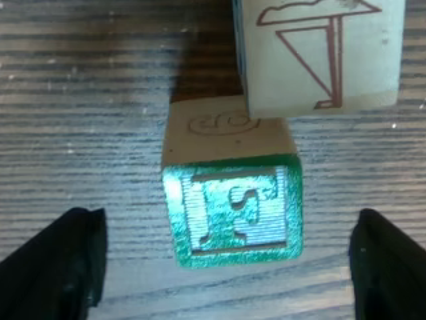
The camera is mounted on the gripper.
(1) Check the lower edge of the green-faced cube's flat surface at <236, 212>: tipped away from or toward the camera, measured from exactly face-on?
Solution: Away
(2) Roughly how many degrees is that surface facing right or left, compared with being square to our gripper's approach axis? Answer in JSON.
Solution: {"direction": "left", "degrees": 1}
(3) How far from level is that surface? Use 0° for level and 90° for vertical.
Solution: 5°
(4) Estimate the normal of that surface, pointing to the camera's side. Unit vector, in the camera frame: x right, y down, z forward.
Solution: x=-0.02, y=0.48, z=-0.88
